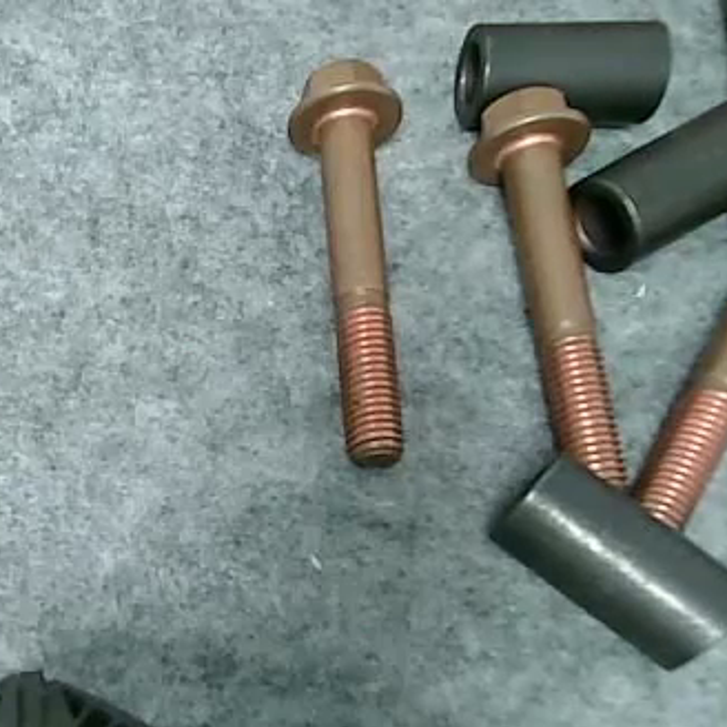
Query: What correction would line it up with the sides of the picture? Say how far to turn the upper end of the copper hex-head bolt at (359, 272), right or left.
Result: turn it right by 5°
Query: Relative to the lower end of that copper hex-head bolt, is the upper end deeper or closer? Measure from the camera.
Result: deeper
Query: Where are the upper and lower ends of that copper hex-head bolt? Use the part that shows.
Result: (338, 60) and (377, 467)
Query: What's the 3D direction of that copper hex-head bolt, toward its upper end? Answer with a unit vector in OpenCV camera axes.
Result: (-0.10, -0.90, 0.41)
